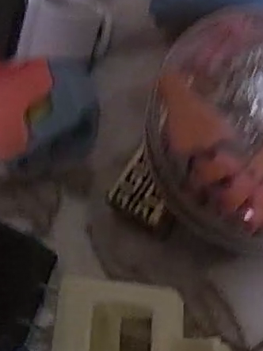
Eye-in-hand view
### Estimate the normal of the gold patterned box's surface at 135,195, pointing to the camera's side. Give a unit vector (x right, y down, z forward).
[-0.23, -0.40, -0.89]

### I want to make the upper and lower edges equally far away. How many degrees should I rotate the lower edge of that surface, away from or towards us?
turn it 22 degrees away from us

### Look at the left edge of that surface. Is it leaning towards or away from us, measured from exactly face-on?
away

